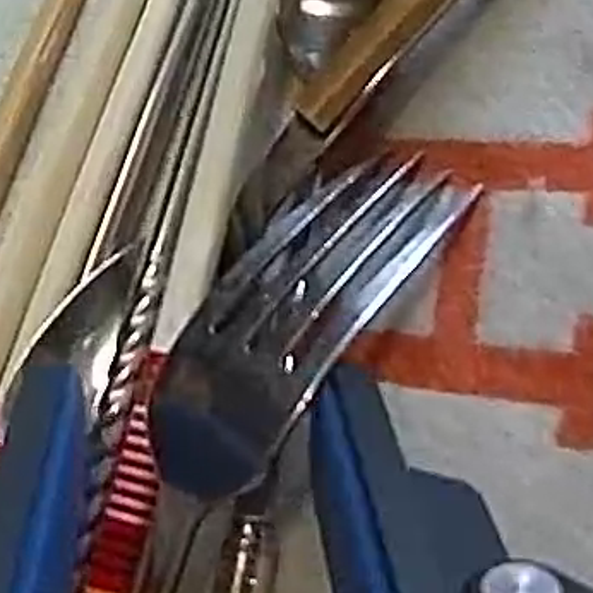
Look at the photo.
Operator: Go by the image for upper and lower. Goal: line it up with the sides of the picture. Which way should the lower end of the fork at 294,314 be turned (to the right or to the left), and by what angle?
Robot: turn it 39 degrees right
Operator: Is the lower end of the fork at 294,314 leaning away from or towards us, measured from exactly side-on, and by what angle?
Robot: 25 degrees towards
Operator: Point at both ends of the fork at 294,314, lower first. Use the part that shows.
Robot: 159,477 and 425,146
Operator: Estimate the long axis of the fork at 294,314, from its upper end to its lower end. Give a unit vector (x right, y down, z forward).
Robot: x=-0.57, y=0.71, z=-0.42
